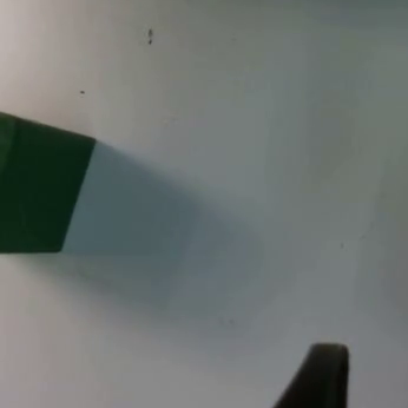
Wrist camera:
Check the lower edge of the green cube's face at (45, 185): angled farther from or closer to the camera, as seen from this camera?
Farther from the camera
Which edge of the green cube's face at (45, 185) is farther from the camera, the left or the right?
The right edge
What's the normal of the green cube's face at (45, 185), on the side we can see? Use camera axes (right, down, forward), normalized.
[0.89, 0.29, -0.36]
